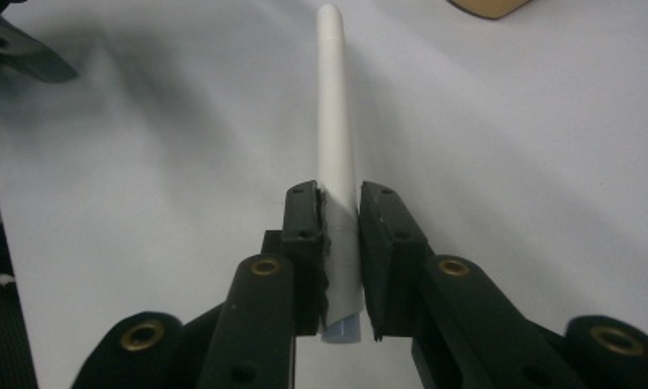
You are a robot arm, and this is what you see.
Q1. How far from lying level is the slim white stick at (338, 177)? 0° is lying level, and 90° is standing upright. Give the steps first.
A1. Ends: upper (326, 5); lower (350, 342)
Axis, lower to upper (right, down, forward): x=-0.04, y=-0.88, z=0.47
Up: x=-0.15, y=-0.40, z=-0.90
Result: 3 degrees

